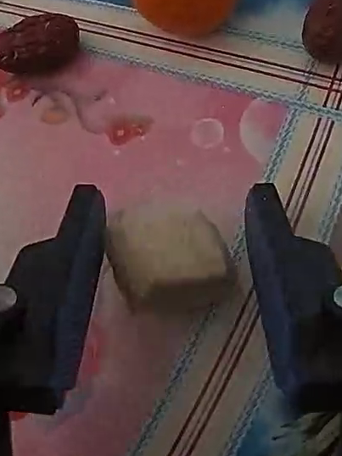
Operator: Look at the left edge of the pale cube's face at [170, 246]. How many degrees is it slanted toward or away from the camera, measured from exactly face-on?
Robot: Away by 3 degrees
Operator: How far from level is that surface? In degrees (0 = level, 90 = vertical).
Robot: 10 degrees
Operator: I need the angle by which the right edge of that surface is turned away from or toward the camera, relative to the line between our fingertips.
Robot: Toward by 3 degrees
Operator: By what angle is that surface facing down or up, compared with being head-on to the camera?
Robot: Up by 19 degrees
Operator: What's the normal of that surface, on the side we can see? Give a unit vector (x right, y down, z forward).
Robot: [-0.05, -0.36, -0.93]
